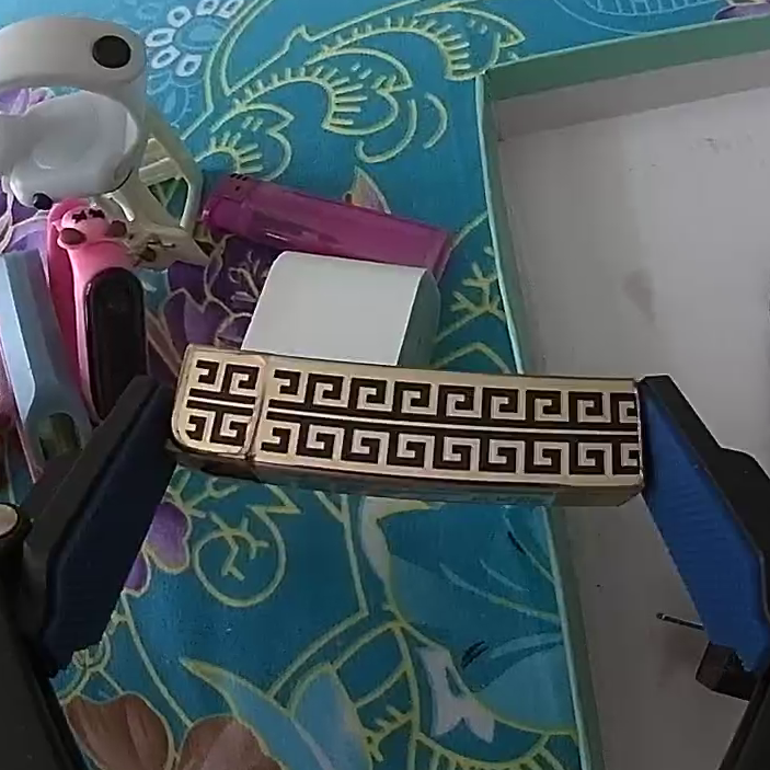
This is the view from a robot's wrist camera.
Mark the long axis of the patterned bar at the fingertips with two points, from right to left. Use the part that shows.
column 644, row 444 and column 174, row 405
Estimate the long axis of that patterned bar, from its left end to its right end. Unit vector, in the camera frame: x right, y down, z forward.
(0.99, 0.09, -0.08)
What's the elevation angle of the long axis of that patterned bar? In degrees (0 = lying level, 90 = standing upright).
9 degrees.
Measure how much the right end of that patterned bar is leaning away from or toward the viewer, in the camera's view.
Toward by 2 degrees.
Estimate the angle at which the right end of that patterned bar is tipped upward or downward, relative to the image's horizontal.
Down by 5 degrees.
